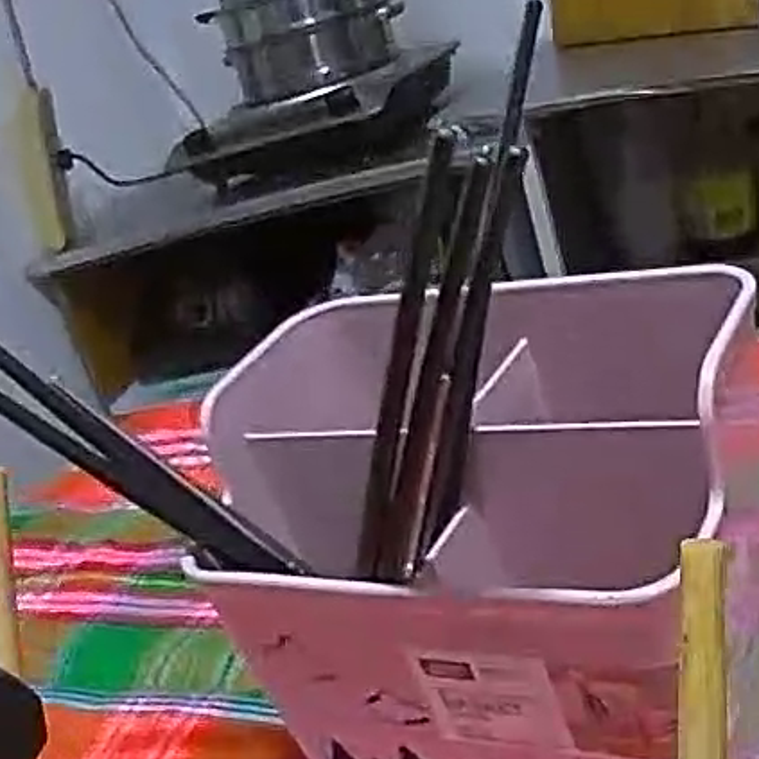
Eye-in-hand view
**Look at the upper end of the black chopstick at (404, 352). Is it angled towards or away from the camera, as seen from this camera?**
towards

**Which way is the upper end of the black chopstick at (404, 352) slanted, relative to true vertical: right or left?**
right

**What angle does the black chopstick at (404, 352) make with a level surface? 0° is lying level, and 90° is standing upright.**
57 degrees

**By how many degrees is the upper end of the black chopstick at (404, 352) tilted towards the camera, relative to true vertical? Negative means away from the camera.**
26

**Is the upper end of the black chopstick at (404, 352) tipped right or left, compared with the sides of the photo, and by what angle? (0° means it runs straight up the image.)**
right by 11 degrees

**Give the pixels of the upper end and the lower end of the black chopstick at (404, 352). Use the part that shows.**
(451, 129) and (366, 578)

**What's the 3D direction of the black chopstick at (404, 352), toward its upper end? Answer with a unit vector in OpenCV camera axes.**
[0.12, -0.72, -0.68]

